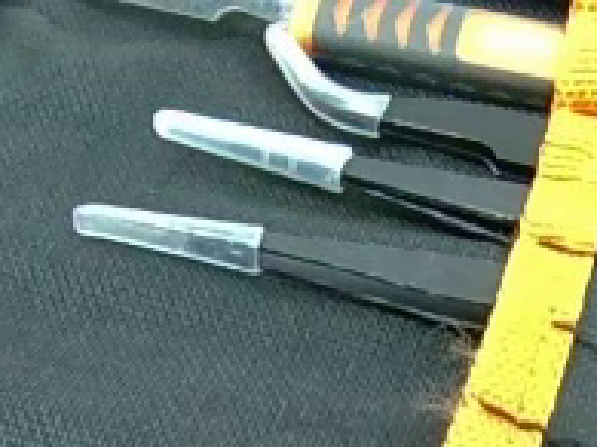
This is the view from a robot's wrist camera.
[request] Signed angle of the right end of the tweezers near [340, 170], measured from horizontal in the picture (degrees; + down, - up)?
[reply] 15
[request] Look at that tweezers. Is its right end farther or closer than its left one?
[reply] Closer.
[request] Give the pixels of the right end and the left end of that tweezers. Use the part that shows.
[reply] [520, 218] and [154, 121]
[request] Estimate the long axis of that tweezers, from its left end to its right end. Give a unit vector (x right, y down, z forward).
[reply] [0.93, 0.23, -0.30]
